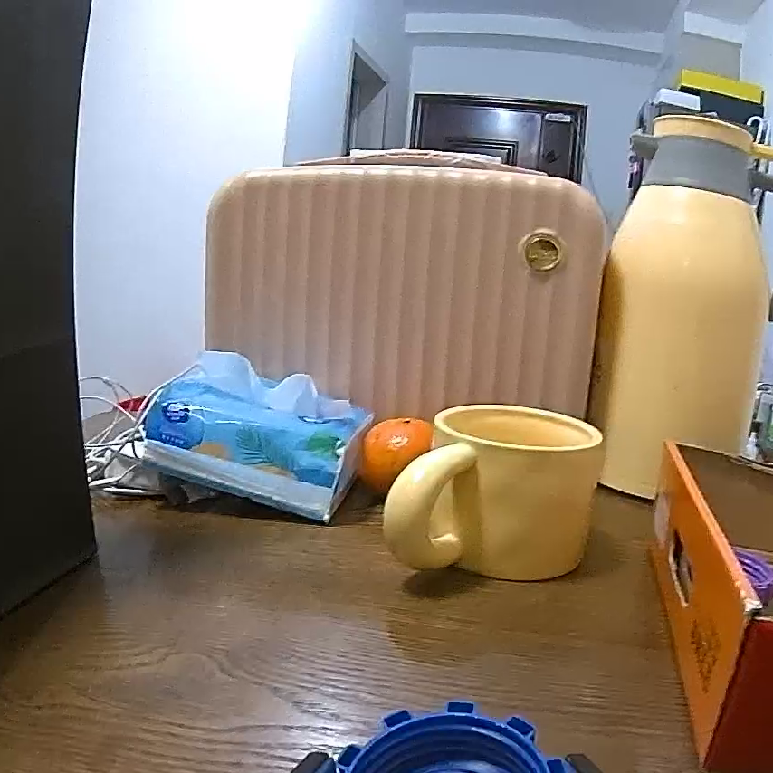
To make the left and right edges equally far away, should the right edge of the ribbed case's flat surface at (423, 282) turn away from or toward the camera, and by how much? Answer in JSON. {"turn": "away", "degrees": 7}
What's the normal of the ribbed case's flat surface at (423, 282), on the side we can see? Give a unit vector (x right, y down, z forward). (-0.17, 0.17, -0.97)
